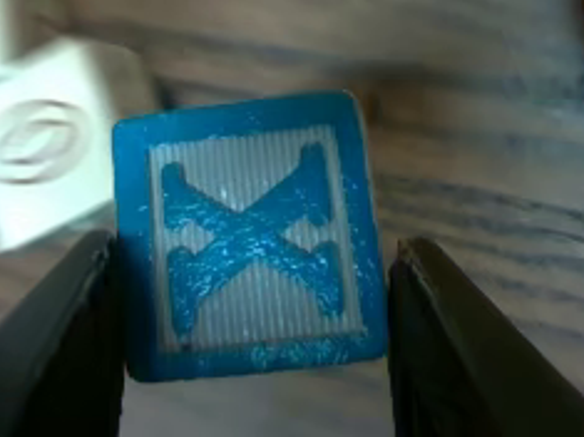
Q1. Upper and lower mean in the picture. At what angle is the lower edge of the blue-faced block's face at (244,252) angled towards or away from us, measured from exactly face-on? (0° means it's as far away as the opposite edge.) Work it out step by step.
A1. Normal (right, down, forward): [-0.03, -0.08, -1.00]
Result: 2° towards us.

